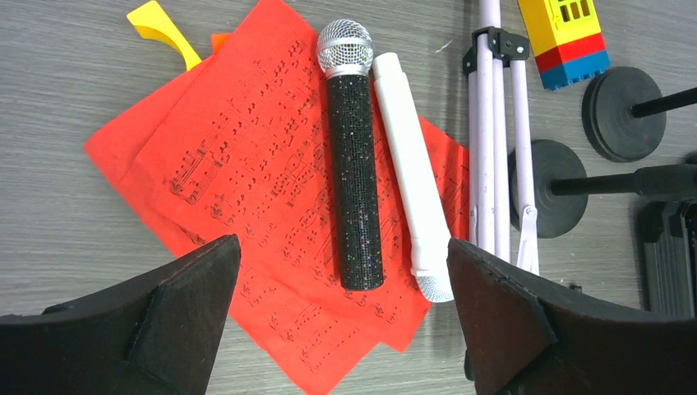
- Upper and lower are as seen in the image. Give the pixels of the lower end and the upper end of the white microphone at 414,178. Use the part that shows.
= 441,302 and 387,53
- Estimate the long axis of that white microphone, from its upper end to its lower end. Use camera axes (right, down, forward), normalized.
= [0.21, 0.98, -0.01]
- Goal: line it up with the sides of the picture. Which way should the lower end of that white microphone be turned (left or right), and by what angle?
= Turn it left by 12 deg.
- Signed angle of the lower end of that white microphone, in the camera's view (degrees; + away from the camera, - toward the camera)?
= -2
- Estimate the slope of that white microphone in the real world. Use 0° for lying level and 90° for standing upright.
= 3 deg.
